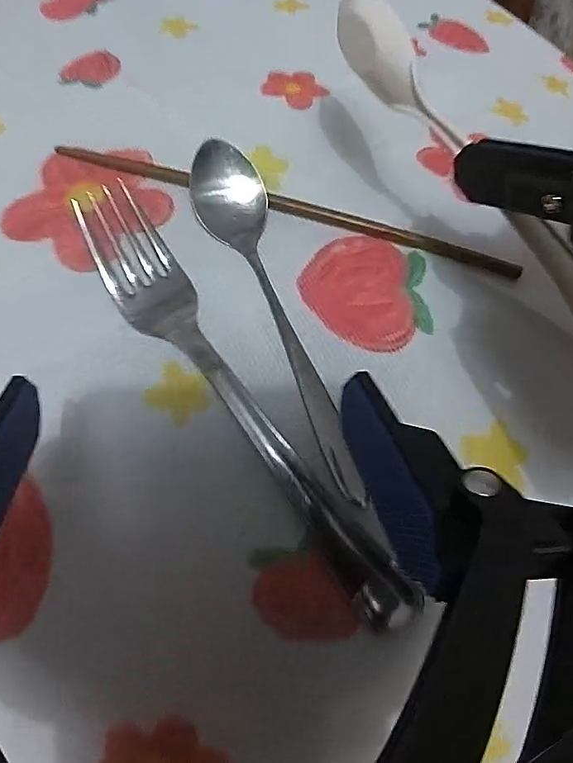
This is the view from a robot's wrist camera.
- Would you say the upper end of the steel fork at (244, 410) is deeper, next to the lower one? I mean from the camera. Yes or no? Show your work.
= Ends: upper (85, 190); lower (408, 619)
Axis, lower to upper (right, down, forward): (-0.61, -0.76, 0.24)
Result: Yes
